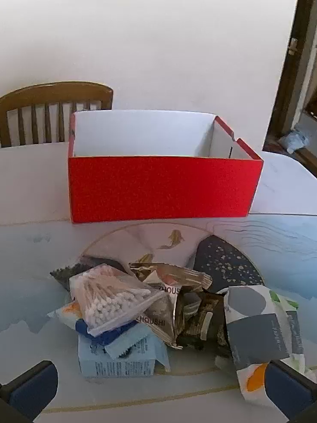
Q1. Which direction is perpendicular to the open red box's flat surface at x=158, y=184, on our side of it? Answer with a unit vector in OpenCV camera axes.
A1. (0.19, 0.61, -0.77)

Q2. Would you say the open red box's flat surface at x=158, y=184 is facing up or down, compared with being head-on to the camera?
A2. down

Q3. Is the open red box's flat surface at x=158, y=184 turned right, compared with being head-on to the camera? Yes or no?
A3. yes

